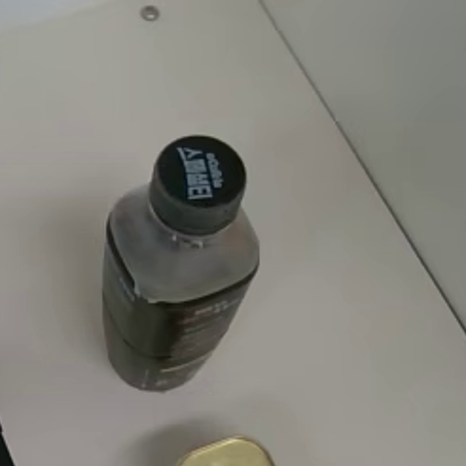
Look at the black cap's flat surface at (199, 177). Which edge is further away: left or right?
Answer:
the right edge
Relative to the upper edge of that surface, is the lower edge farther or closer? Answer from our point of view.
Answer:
closer
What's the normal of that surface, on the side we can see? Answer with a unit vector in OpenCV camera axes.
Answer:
[0.19, -0.57, -0.80]
